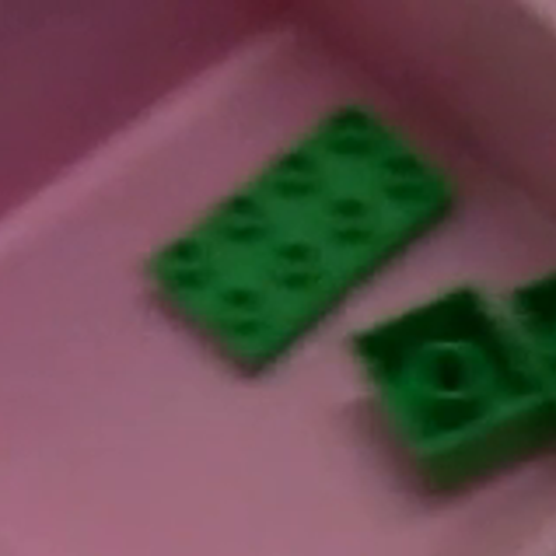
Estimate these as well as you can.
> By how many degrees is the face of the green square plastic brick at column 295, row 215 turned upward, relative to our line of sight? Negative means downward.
33
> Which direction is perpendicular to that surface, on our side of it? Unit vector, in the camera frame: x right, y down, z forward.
[-0.19, -0.50, -0.84]
